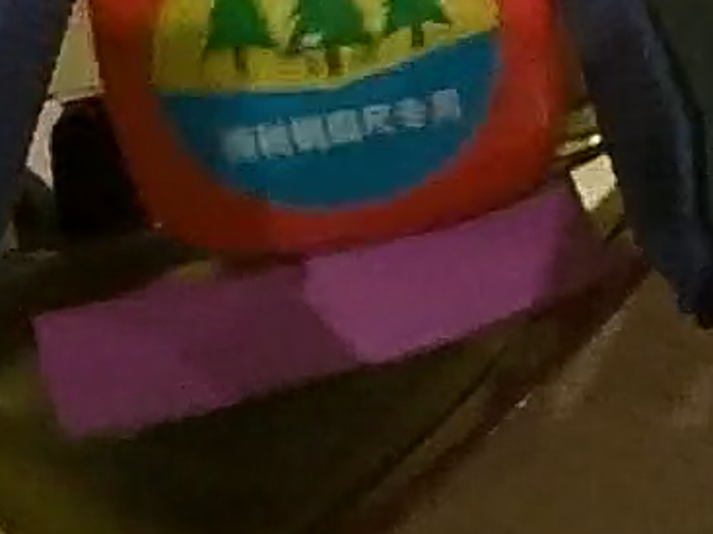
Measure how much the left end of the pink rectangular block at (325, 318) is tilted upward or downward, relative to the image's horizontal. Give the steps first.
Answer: Ends: left (43, 374); right (601, 232)
Result: Down by 14°
